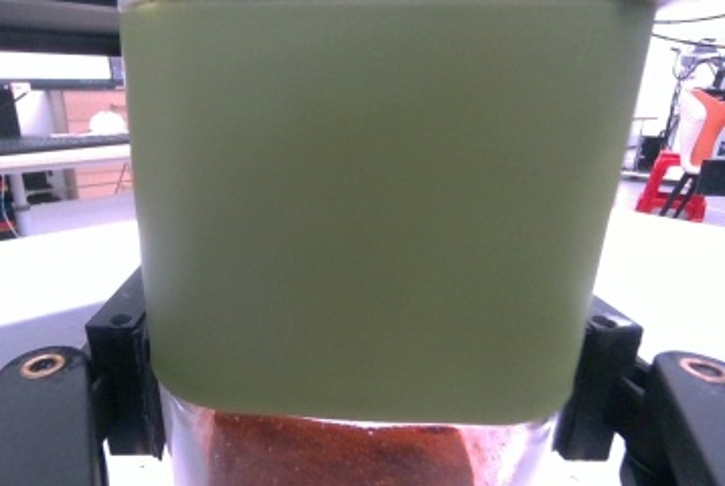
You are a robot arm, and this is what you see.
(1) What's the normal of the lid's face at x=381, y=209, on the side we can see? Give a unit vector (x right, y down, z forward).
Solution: x=0.07, y=0.29, z=-0.95
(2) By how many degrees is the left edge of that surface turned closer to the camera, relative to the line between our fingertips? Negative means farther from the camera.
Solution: -4
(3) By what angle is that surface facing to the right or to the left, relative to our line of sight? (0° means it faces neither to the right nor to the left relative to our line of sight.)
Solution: to the right by 6°
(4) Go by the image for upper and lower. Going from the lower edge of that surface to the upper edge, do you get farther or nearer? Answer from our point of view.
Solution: nearer
